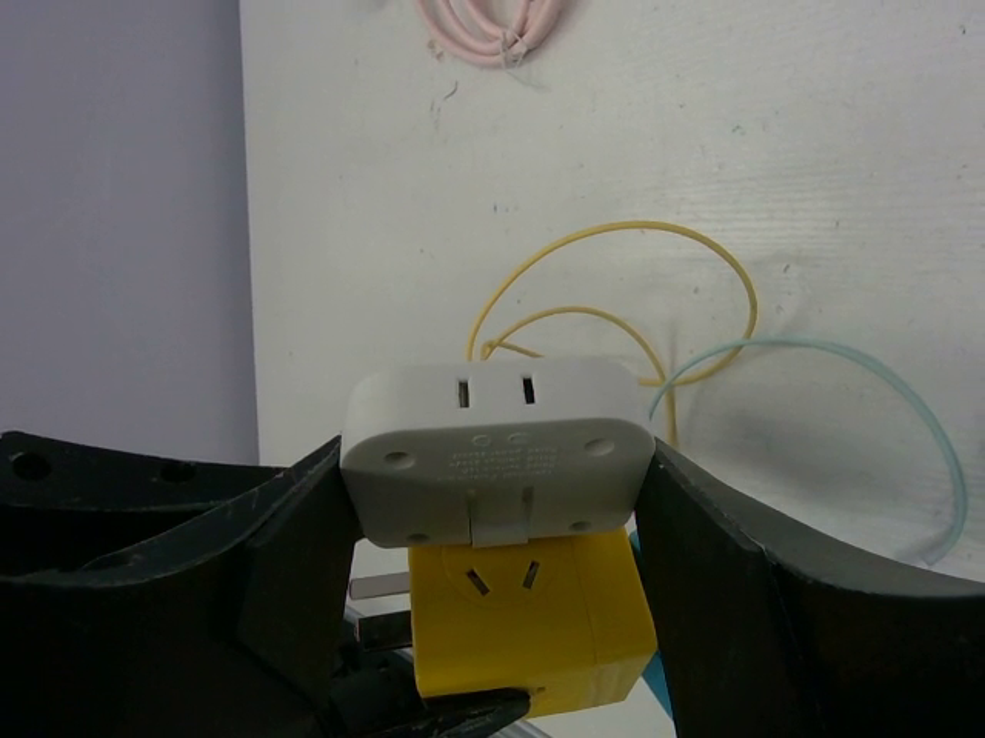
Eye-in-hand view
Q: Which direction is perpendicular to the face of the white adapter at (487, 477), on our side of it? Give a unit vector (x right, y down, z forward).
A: [0.07, 0.73, -0.68]
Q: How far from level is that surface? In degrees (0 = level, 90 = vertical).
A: 60°
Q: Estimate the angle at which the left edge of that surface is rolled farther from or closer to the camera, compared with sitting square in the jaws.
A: 5° closer to the camera
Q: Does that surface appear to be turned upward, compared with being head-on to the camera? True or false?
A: False
